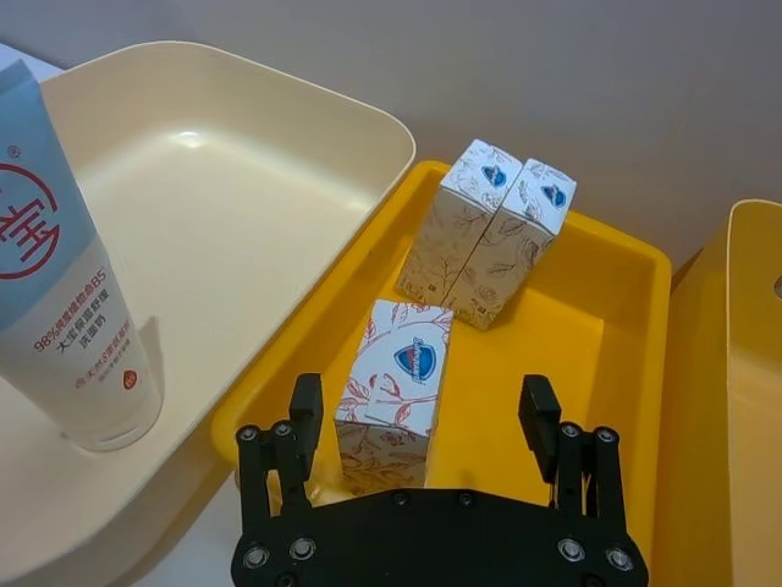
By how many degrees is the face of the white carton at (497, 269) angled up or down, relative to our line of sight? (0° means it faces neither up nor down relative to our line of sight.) Down by 39 degrees
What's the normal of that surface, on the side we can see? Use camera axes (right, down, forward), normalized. (-0.42, 0.64, -0.65)
